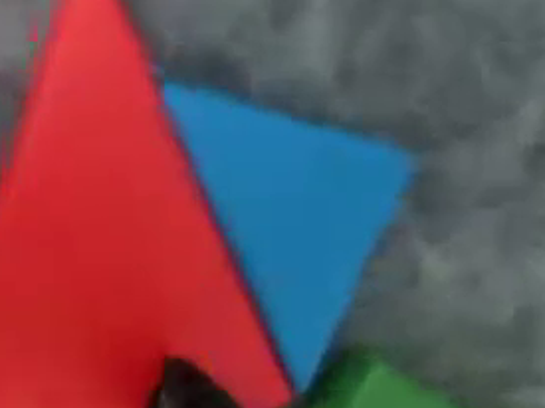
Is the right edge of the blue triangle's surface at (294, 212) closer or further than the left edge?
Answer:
further
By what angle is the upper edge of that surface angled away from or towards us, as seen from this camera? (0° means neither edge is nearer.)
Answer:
towards by 20 degrees
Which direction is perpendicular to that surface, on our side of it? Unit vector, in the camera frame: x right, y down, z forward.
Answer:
[0.36, 0.30, -0.88]
